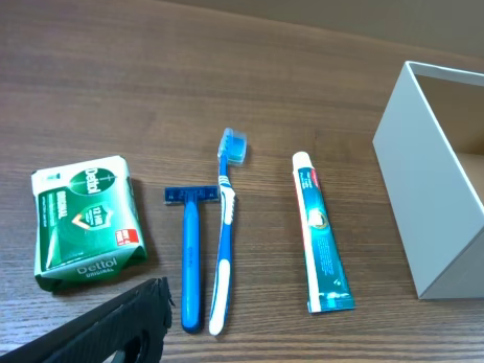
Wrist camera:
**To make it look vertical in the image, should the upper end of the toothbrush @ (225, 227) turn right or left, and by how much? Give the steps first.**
Ends: upper (230, 128); lower (220, 334)
Result: turn it left by 3°

